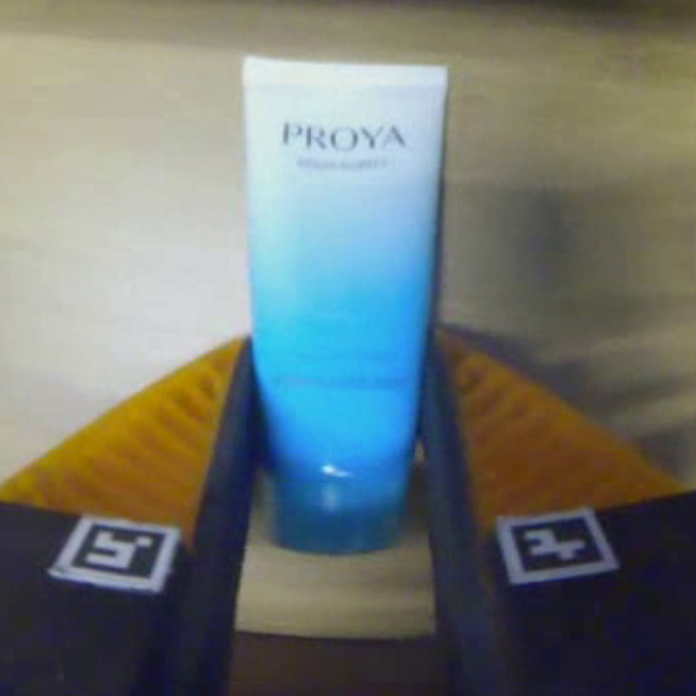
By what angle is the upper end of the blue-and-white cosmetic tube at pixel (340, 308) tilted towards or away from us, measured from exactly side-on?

towards by 29°

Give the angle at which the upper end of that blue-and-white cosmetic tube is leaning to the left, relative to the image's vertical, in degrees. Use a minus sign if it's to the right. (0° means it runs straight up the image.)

-1

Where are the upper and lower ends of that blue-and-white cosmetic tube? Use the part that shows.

(344, 60) and (336, 552)

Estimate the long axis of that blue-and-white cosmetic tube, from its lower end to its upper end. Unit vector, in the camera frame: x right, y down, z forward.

(0.01, -0.88, -0.47)

